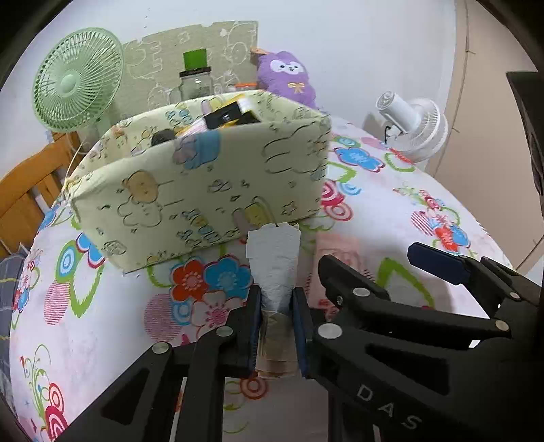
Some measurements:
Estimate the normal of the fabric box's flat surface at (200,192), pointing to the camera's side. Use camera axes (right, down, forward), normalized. x=0.39, y=0.66, z=-0.64
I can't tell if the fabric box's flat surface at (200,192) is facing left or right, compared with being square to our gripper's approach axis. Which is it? right
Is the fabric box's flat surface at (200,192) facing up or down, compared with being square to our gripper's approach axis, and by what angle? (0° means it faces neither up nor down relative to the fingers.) down by 35°
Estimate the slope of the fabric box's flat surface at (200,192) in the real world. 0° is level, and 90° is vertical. 88°
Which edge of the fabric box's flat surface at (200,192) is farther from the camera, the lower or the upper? lower
